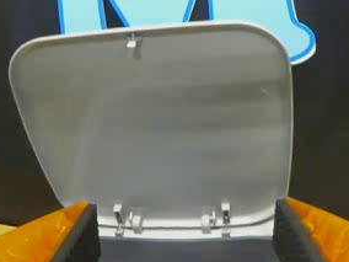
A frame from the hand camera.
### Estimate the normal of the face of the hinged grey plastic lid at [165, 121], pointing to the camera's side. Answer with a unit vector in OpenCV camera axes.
[-0.09, 0.59, -0.80]

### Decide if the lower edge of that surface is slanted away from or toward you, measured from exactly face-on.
Away

